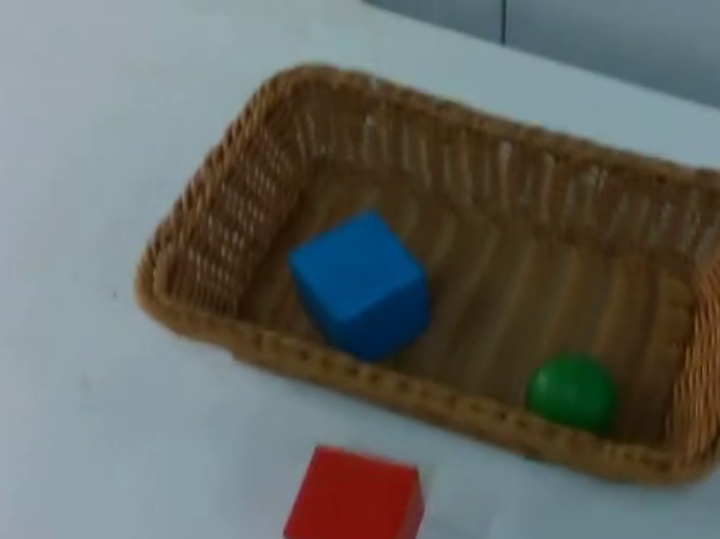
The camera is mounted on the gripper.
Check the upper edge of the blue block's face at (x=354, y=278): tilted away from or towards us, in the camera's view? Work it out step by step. Normal (right, down, forward): (-0.08, -0.58, -0.81)
Result: away
